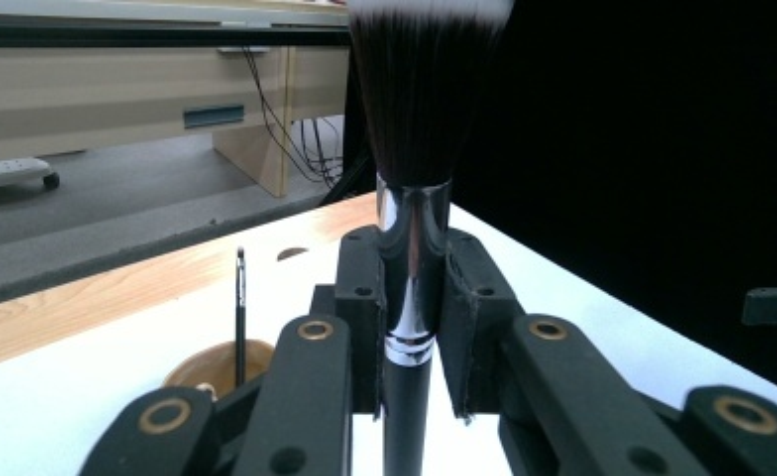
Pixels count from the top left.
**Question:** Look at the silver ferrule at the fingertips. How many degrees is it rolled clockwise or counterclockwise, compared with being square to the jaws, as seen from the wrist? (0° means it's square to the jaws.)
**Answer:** 4° counterclockwise.

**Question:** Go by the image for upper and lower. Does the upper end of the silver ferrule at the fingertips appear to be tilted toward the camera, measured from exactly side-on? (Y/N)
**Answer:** Y

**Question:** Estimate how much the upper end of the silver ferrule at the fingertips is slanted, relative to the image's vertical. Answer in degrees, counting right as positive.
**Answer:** -1

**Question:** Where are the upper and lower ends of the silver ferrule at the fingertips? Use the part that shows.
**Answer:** column 410, row 177 and column 413, row 365

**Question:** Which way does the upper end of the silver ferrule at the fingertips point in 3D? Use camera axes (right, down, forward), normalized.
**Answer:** [-0.04, -0.91, -0.42]

